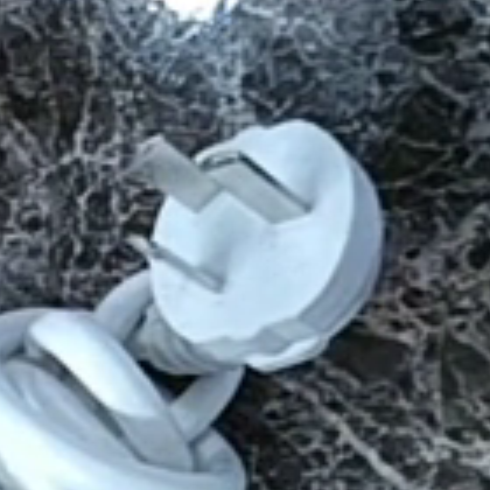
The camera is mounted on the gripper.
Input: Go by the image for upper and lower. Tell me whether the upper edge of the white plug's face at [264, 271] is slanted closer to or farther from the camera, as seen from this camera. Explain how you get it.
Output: Normal (right, down, forward): x=-0.54, y=-0.35, z=-0.76
Result: Farther.
